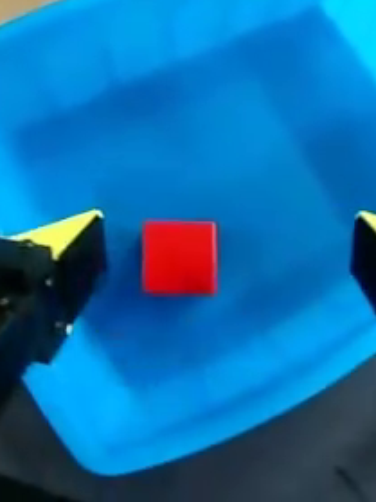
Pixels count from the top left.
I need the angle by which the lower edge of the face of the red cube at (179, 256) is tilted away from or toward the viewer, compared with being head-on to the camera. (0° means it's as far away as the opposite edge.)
3° toward the viewer
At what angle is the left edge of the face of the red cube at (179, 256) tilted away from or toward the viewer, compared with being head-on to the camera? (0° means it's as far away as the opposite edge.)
1° away from the viewer
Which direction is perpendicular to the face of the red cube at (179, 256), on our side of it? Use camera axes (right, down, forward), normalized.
[0.01, -0.07, -1.00]
